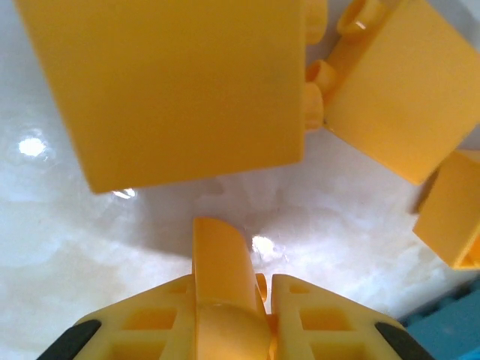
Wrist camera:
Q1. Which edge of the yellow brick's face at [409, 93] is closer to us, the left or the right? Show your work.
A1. Normal (right, down, forward): (0.14, 0.49, -0.86)
Result: the left edge

